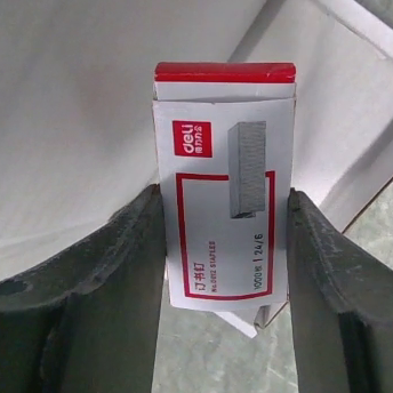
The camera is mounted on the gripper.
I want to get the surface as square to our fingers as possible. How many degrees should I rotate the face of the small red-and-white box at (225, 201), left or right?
Turn it 4 degrees left
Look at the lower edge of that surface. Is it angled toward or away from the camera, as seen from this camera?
Away from the camera
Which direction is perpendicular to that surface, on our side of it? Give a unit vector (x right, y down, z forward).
[-0.04, 0.48, -0.87]
